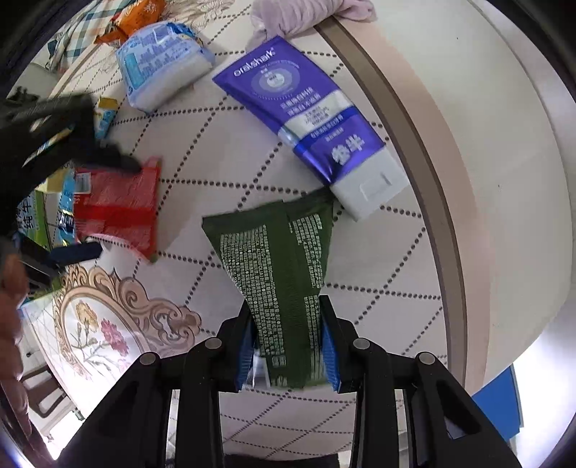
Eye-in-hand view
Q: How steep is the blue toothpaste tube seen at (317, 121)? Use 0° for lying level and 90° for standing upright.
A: 1°
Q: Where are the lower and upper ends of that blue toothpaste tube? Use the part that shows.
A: (382, 205) and (241, 49)
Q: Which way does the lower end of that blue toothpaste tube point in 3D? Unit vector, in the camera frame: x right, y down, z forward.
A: [0.61, 0.79, 0.04]
